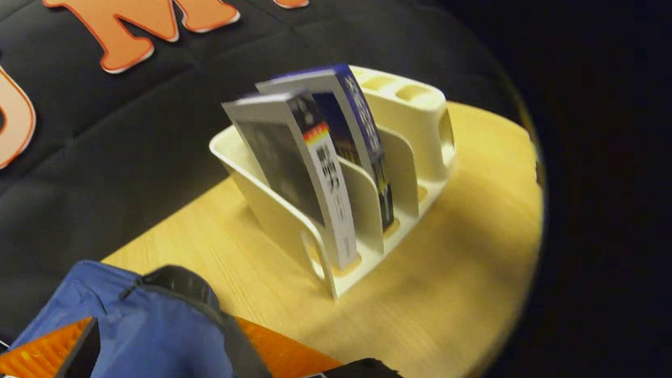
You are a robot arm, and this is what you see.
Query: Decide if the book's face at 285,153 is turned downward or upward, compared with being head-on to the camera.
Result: downward
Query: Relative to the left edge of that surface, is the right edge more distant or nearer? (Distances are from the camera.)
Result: nearer
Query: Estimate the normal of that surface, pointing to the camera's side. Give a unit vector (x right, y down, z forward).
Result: x=-0.71, y=0.50, z=-0.50
